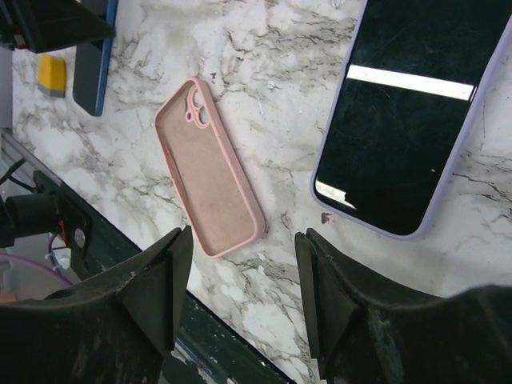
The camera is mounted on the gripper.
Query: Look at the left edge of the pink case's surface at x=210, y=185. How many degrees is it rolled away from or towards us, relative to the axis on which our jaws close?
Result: 37° away.
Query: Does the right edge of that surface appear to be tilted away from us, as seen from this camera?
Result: No.
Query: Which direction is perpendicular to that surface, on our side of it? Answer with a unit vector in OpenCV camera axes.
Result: (-0.61, 0.13, -0.78)
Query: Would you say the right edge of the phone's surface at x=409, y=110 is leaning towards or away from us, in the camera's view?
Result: Towards.
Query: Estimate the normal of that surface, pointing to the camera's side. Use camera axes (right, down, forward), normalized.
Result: (-0.63, 0.10, -0.77)
